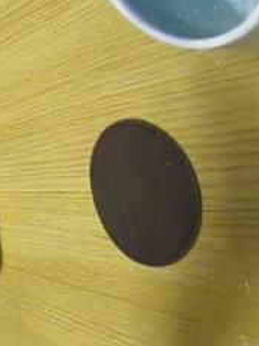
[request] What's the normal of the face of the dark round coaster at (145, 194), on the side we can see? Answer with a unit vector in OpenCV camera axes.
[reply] (-0.64, 0.16, -0.75)
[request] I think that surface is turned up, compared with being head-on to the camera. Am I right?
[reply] no
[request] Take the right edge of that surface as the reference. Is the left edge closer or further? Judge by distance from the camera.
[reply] further
